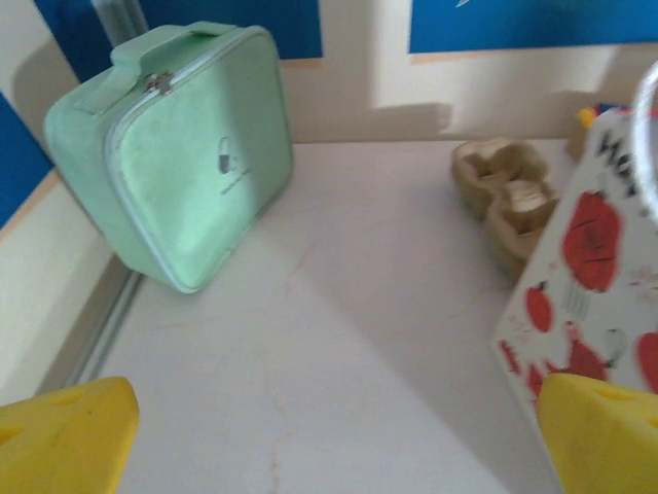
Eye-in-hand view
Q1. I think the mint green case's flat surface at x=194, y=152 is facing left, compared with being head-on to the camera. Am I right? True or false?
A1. false

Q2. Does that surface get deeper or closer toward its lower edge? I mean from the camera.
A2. deeper

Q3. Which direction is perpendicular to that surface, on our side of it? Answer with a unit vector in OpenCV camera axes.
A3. x=0.89, y=0.30, z=-0.34

